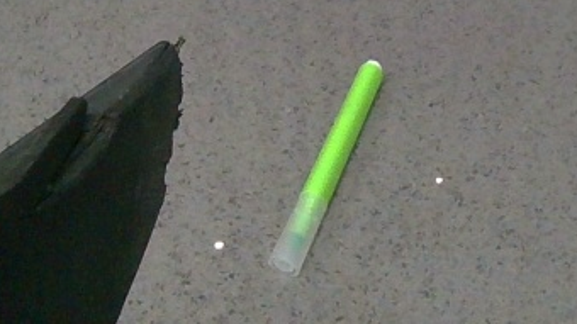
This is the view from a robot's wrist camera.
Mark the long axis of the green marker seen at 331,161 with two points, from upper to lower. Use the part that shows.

376,62 and 281,270

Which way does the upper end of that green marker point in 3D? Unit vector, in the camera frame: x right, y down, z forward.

[0.41, -0.79, 0.46]

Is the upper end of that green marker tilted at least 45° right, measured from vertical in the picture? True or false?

False.

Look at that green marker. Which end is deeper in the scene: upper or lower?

Upper.

